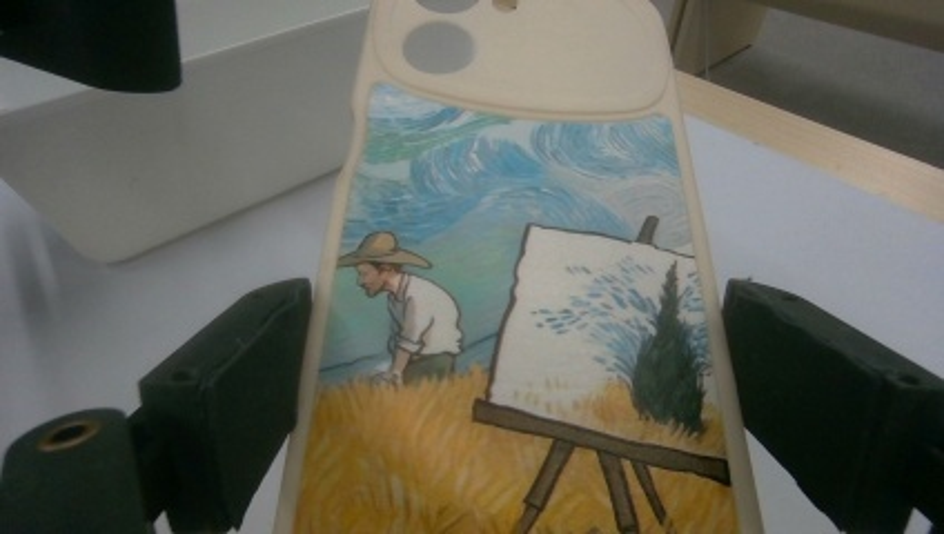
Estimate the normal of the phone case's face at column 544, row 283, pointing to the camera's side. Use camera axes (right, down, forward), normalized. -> [0.02, -0.44, -0.90]
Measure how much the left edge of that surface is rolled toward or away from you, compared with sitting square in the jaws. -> 1 deg toward me
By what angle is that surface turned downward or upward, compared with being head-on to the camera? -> 25 deg upward
